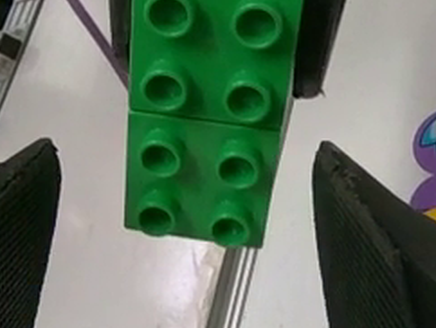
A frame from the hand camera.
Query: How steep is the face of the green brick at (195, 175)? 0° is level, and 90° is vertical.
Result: 67°
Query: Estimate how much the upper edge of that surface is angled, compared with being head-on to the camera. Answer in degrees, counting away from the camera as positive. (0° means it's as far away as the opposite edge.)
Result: -34
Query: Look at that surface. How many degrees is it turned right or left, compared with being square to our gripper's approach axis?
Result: left by 5°
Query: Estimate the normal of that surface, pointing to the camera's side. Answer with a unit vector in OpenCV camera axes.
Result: (-0.07, 0.54, -0.84)
